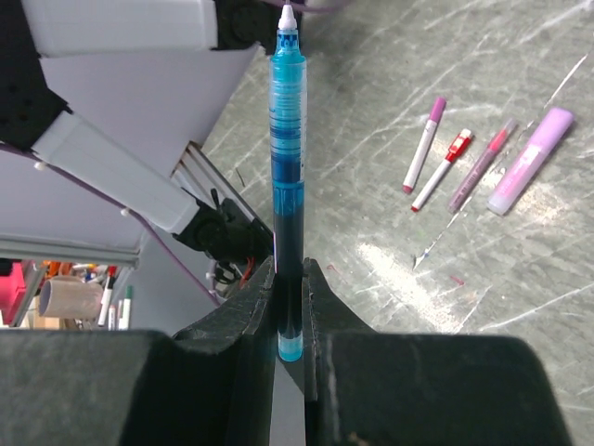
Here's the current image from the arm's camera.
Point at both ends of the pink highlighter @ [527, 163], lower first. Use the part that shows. [493, 211] and [565, 110]
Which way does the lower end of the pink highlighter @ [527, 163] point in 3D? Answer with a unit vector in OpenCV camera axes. [-0.47, 0.84, 0.27]
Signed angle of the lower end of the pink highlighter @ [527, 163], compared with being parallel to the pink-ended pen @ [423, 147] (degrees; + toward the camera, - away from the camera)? -8
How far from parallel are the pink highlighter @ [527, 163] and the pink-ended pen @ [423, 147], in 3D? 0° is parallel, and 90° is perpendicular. 15°
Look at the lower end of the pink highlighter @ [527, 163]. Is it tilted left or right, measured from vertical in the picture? left
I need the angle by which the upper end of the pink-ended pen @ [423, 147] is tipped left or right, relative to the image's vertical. right by 21°
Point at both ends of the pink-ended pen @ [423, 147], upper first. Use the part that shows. [442, 97] and [405, 193]
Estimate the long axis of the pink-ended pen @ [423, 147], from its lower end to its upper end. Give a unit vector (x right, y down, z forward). [0.36, -0.93, -0.05]
